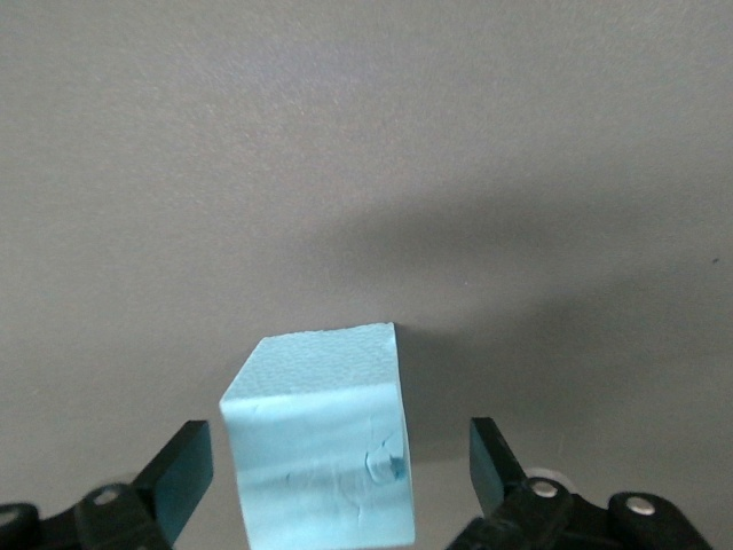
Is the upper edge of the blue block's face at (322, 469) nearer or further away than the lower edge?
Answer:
nearer
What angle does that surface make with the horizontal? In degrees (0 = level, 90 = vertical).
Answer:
2 degrees
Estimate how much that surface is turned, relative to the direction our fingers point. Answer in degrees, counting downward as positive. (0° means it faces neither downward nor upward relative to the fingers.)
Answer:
6
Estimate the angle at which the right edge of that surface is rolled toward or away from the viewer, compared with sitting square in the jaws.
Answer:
toward by 2 degrees
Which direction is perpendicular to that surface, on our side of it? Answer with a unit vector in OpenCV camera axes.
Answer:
(-0.04, 0.18, -0.98)
